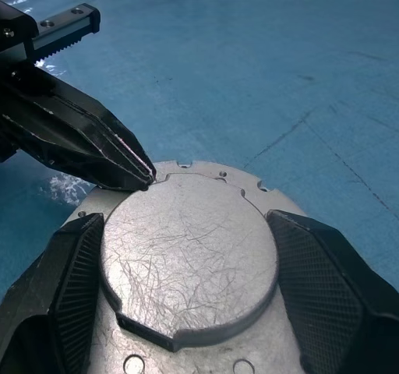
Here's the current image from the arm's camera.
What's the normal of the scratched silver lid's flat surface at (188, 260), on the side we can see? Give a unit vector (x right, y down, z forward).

[0.07, -0.69, -0.72]

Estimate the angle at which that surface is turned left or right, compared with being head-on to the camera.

right by 4 degrees

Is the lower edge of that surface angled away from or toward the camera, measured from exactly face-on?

toward the camera

